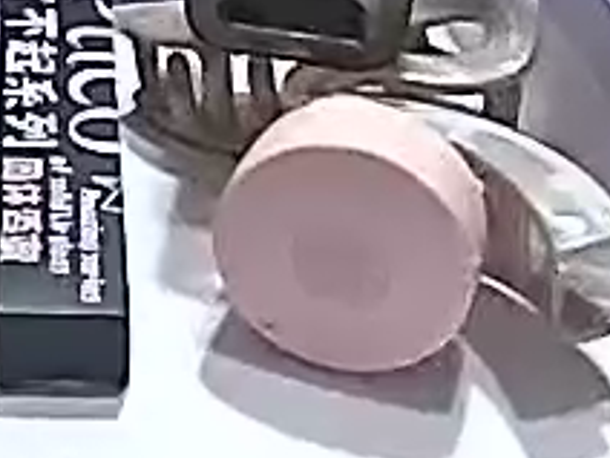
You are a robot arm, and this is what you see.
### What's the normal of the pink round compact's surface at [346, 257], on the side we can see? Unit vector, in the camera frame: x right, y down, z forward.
[-0.18, 0.54, -0.82]

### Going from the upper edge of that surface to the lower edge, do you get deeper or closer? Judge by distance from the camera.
deeper

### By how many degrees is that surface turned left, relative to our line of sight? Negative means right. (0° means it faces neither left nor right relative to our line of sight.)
11

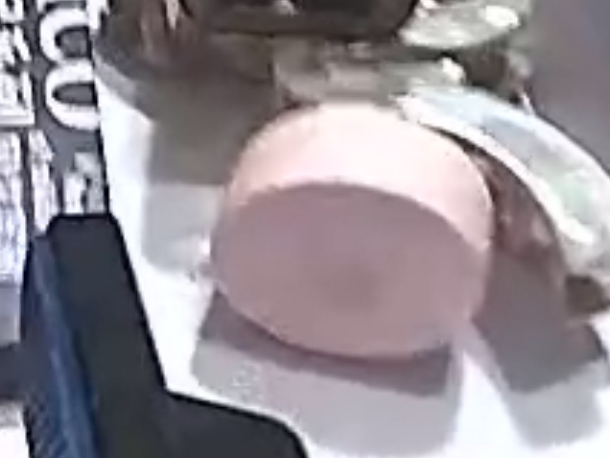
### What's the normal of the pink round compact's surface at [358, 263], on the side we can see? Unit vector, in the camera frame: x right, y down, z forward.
[-0.15, 0.73, -0.66]

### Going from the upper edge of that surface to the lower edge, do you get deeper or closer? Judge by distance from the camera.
deeper

